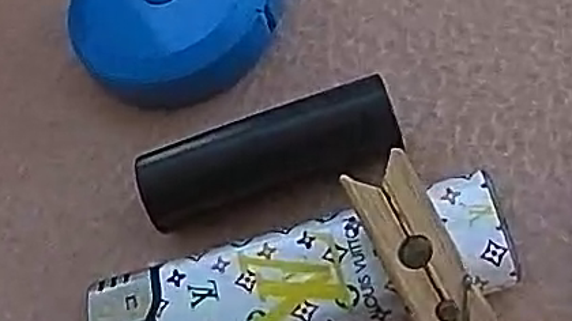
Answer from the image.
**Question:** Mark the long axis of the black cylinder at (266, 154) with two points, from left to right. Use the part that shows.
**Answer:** (140, 199) and (393, 111)

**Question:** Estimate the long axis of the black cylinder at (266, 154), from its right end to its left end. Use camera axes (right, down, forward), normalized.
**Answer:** (-0.94, 0.32, 0.10)

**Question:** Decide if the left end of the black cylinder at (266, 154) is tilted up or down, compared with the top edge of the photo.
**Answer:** down

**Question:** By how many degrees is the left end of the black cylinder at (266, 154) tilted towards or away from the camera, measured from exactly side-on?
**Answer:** 7° away

